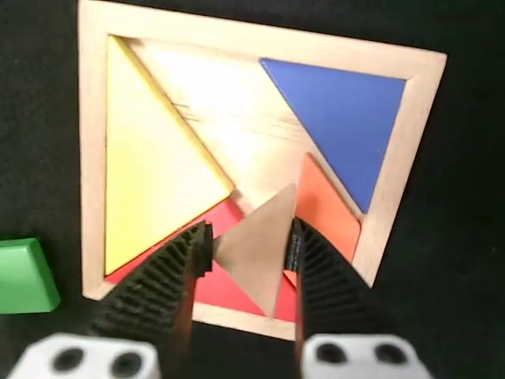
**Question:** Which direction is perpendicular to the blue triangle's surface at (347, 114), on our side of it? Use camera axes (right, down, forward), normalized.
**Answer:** [-0.13, 0.39, -0.91]

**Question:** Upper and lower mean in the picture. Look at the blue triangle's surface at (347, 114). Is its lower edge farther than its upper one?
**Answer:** yes

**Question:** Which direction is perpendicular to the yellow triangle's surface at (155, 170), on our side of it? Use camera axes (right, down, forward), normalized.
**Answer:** [-0.12, 0.33, -0.94]

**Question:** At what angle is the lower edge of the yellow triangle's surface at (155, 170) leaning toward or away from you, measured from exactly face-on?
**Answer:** away from me by 18°

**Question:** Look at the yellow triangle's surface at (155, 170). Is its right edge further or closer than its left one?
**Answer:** closer

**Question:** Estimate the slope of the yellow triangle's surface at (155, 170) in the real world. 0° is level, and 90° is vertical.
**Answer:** 3°

